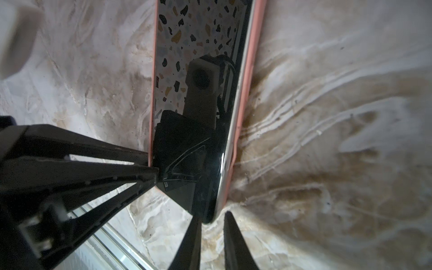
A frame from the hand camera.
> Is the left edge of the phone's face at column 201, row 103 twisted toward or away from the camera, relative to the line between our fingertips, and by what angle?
31 deg away
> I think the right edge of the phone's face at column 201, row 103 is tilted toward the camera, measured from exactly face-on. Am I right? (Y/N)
Y
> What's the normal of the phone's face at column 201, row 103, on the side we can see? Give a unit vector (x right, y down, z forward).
(-0.49, 0.14, -0.86)
